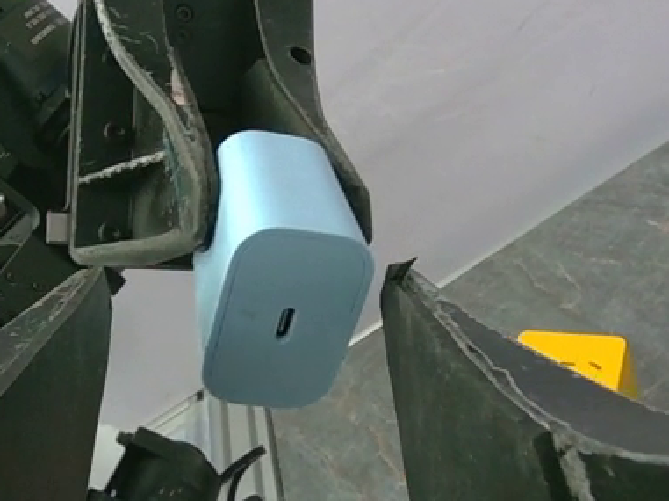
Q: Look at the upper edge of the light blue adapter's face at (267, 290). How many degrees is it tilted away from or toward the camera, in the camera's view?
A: 36 deg toward
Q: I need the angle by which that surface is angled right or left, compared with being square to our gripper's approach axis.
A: 5 deg right
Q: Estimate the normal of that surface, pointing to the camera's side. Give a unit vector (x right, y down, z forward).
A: [0.17, 0.55, -0.82]
